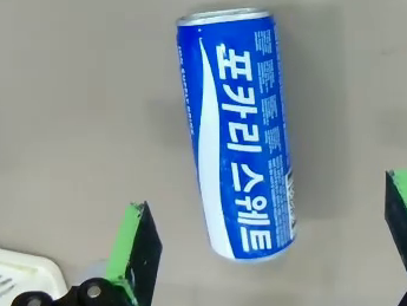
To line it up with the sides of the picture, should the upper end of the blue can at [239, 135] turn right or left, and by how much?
turn it 7° right
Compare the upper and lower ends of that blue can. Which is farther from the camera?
the lower end
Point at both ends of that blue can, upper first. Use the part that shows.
[224, 10] and [256, 260]
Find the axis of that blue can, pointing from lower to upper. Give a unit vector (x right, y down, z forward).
(-0.14, -0.91, -0.39)
